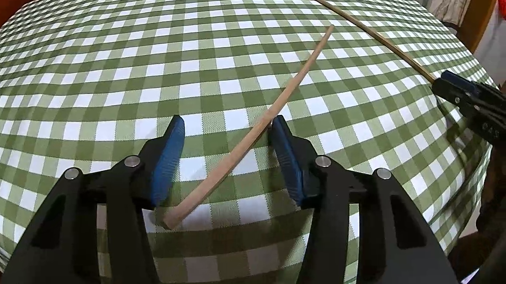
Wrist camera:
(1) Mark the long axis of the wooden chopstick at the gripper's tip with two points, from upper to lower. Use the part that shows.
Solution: [334, 26] and [166, 225]
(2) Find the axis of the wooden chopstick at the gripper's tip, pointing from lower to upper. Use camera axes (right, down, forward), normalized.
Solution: x=0.56, y=-0.69, z=0.46
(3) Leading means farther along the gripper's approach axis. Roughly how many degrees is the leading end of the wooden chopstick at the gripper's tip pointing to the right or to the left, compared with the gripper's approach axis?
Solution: 42° right
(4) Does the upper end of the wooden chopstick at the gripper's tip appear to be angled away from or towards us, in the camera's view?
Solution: away
